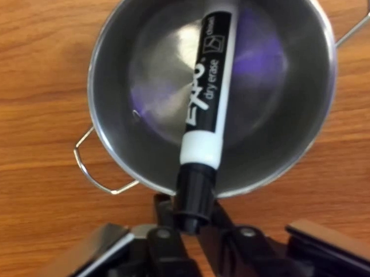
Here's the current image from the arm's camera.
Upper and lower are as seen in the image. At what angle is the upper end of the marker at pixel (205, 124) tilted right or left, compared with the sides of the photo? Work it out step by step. Ends: upper (223, 2); lower (190, 233)
Result: Right by 8 deg.
